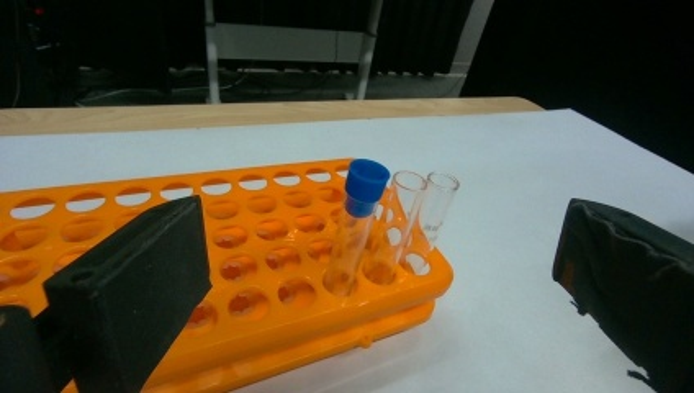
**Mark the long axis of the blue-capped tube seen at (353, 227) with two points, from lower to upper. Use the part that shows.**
(334, 294) and (372, 161)

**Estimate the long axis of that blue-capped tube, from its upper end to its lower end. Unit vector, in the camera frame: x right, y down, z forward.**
(-0.19, 0.76, 0.62)

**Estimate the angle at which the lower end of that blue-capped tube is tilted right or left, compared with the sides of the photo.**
Left by 16°

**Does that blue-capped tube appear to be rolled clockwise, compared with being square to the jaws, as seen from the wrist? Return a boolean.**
True

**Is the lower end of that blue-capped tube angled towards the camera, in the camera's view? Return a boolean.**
False

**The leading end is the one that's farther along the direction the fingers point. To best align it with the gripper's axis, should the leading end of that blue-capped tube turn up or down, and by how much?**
Turn it up by 69°

